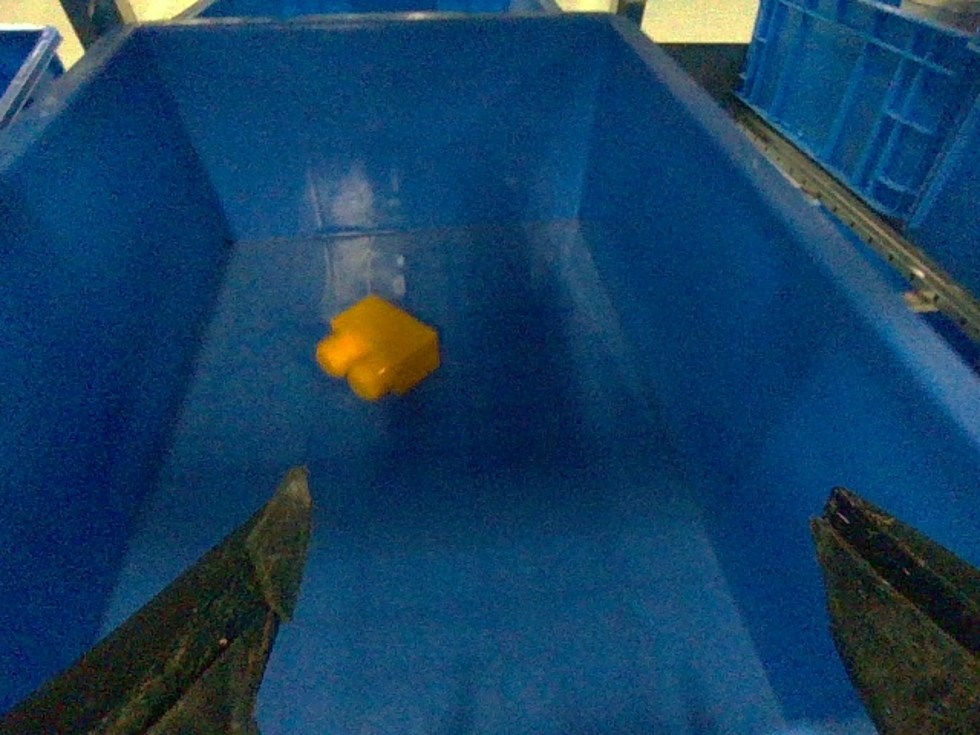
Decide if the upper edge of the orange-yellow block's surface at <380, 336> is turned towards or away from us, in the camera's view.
away from us
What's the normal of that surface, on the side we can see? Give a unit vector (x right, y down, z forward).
[-0.04, -0.63, -0.77]
